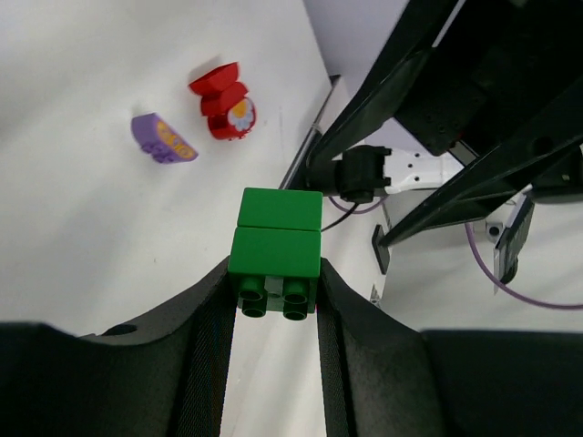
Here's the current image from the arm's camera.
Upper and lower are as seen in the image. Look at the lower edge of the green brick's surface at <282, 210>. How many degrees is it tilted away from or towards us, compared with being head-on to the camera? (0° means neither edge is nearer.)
38° towards
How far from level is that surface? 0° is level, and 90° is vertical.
65°
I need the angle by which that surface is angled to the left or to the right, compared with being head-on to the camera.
0°
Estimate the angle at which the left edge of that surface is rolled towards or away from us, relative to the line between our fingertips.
1° towards
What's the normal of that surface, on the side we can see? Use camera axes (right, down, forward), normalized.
(0.02, -0.60, -0.80)
